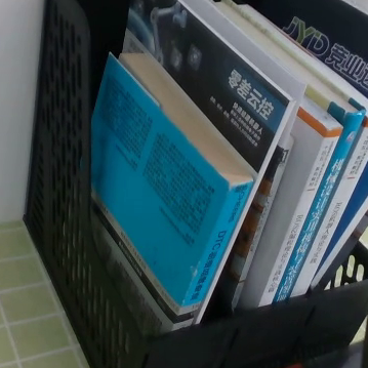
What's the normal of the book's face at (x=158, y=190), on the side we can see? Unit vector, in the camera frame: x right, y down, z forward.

[-0.82, 0.08, -0.57]

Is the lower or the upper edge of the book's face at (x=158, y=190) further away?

the lower edge

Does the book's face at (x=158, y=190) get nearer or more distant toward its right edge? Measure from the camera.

nearer

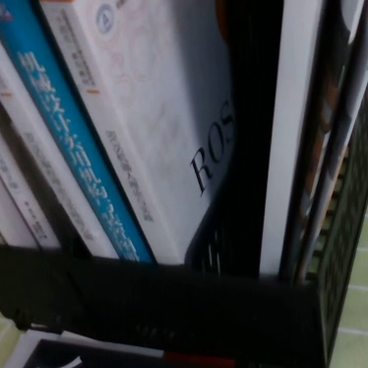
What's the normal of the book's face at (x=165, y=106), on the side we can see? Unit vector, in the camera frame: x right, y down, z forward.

[0.89, 0.08, -0.45]

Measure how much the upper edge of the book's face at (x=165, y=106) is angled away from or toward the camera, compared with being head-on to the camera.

4 degrees toward the camera

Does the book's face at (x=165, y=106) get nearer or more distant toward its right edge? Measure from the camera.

more distant

